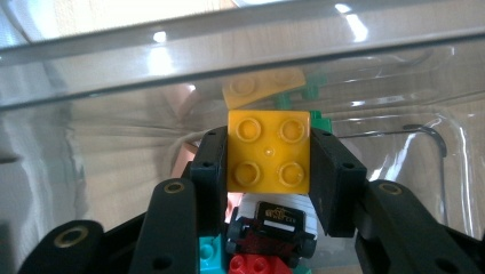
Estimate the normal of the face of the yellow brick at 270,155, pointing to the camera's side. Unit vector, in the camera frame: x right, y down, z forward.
x=-0.05, y=-0.01, z=-1.00

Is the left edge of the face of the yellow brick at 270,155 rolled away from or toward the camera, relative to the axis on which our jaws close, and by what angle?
4° away

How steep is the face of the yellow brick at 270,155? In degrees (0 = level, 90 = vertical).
3°

